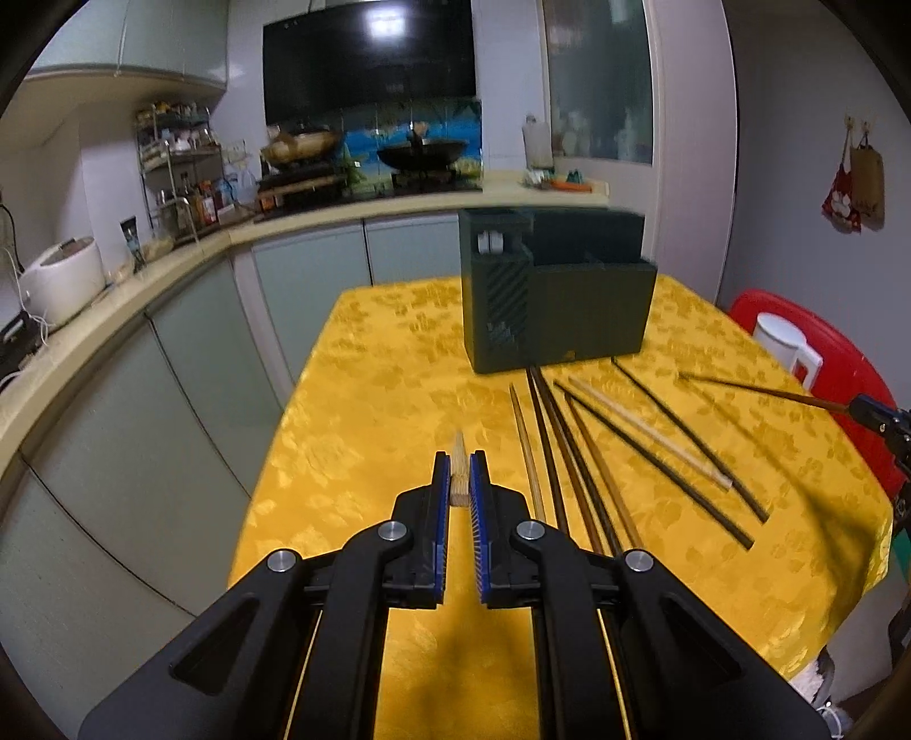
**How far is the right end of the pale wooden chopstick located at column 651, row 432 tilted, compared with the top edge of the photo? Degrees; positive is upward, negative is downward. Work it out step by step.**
Ends: right column 729, row 489; left column 570, row 377
Result: -35

